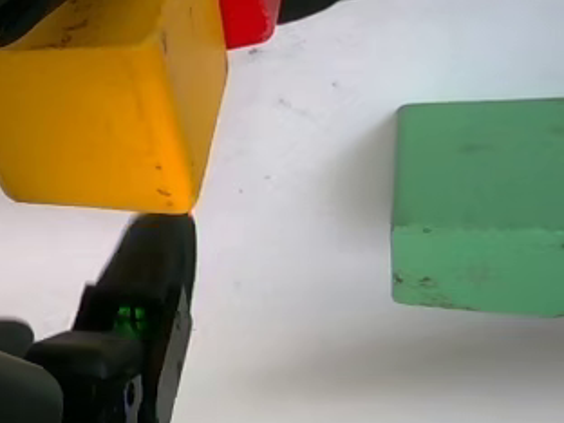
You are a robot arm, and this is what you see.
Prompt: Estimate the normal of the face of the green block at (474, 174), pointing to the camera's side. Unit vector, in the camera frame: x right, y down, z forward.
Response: [-0.15, -0.56, -0.81]

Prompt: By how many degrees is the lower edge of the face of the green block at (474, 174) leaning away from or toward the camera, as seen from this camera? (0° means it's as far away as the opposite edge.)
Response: 37° toward

